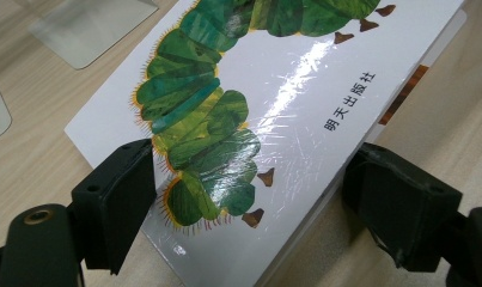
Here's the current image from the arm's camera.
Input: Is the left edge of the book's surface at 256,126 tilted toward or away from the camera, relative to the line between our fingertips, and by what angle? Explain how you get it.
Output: Normal (right, down, forward): (-0.29, -0.36, -0.89)
Line between the fingertips: (1.00, 0.00, 0.05)
Result: 19° away from the camera
